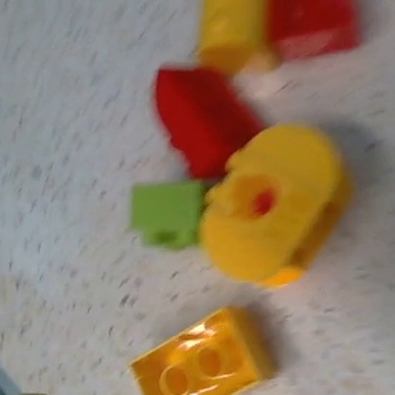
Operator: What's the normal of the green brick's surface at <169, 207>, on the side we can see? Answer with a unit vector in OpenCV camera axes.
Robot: x=-0.42, y=-0.18, z=-0.89
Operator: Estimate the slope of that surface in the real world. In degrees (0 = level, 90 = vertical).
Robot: 2°
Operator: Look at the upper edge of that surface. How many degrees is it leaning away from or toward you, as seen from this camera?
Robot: 11° away
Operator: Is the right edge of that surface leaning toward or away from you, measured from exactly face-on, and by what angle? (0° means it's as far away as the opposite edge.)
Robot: 28° toward
